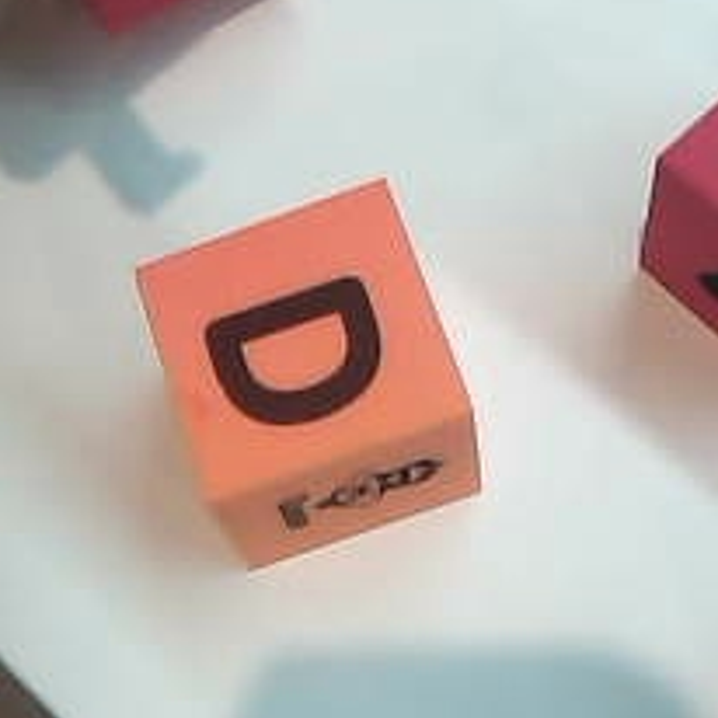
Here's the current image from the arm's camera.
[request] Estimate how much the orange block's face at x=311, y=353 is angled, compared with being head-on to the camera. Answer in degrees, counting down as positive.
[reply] -21
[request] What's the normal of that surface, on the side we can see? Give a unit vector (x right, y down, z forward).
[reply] (-0.10, -0.36, -0.93)
